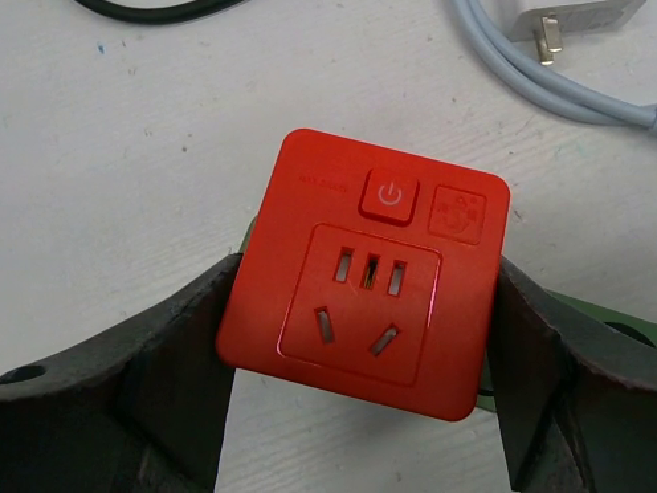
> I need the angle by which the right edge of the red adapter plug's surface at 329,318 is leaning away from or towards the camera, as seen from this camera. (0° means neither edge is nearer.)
5 deg towards
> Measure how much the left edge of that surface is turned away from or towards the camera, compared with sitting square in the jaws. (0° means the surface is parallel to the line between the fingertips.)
1 deg towards
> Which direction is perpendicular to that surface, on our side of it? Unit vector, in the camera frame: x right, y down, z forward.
[-0.10, -0.18, -0.98]
